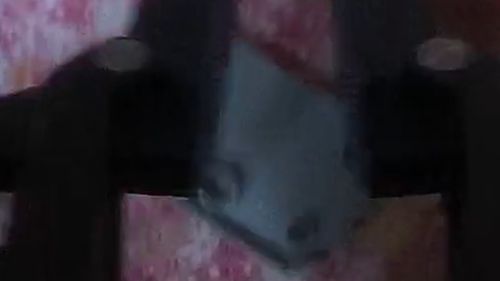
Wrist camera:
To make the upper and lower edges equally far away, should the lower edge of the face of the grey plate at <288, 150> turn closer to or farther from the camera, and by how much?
turn it farther from the camera by 3 deg
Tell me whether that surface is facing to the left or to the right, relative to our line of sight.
left
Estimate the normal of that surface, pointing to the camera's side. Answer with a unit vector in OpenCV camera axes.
(-0.22, -0.08, -0.97)
